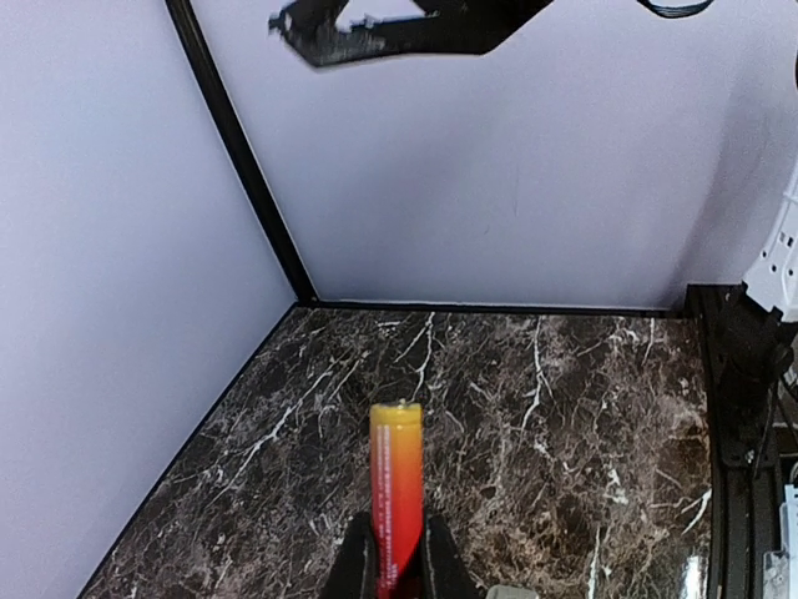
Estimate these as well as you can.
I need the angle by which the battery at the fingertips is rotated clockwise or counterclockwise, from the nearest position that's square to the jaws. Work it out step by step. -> Ends: upper x=401, y=402; lower x=393, y=598
Axis, lower to upper (right, down, forward): x=0.03, y=-0.97, z=0.25
Fingers: x=-0.02, y=-0.40, z=0.92
Result: Clockwise by 4 deg
